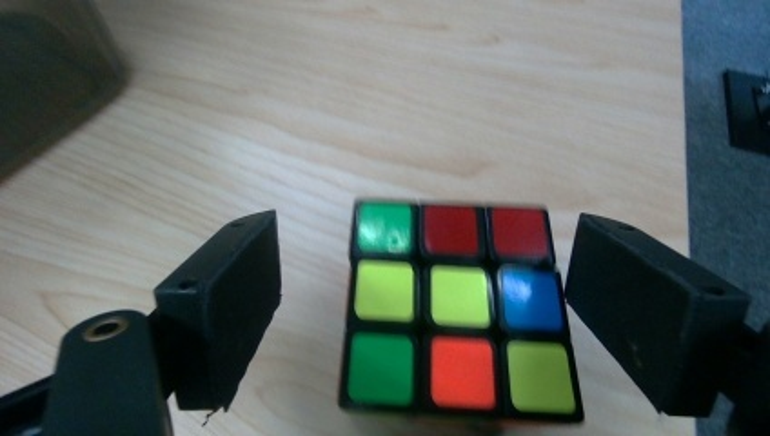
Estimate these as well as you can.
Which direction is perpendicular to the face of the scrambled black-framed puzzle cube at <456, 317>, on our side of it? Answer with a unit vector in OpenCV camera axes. (0.00, -0.50, -0.87)
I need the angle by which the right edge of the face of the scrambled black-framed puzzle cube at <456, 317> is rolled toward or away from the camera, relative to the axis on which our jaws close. 1 degree toward.
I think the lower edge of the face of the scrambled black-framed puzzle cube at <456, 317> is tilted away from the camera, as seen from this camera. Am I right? No.
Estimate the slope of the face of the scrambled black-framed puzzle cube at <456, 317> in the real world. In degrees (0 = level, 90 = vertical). 1 degree.
